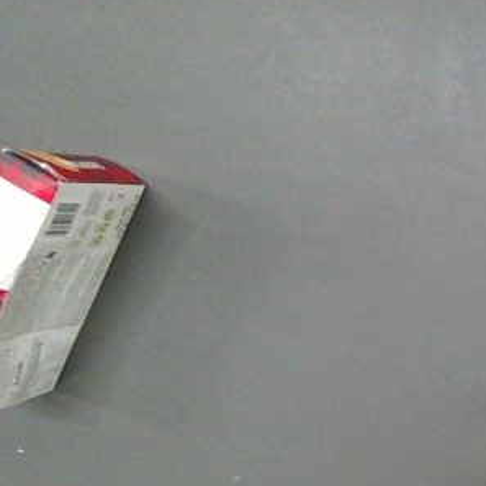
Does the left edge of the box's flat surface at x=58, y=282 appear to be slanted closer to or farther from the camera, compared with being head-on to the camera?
closer
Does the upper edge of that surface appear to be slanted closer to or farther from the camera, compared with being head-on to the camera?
closer
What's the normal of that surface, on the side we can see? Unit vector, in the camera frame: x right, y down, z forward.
[0.79, 0.51, -0.34]
